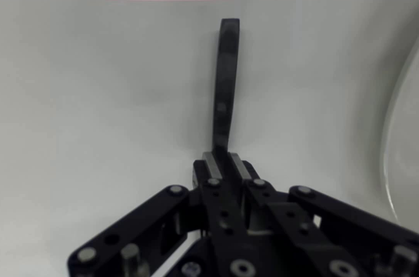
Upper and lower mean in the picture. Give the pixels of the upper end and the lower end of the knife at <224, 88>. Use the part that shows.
<230, 18> and <219, 152>
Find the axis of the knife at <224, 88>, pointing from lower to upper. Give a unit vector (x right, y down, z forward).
(0.06, -0.94, -0.33)
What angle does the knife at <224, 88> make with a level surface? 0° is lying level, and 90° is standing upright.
0°.
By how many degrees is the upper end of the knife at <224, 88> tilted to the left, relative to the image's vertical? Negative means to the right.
-5
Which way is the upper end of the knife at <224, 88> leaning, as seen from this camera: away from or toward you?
Toward me.
